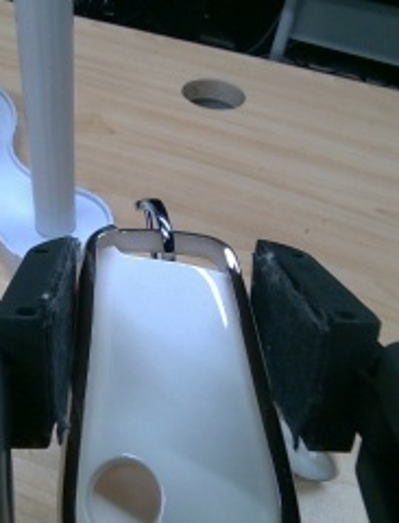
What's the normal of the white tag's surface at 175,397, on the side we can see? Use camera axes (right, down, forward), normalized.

(0.15, -0.66, -0.74)

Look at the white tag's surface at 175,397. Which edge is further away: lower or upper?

upper

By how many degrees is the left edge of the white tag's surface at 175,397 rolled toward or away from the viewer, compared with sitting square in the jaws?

1 degree toward

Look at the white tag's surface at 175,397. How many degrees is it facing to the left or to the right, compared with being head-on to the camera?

7 degrees right

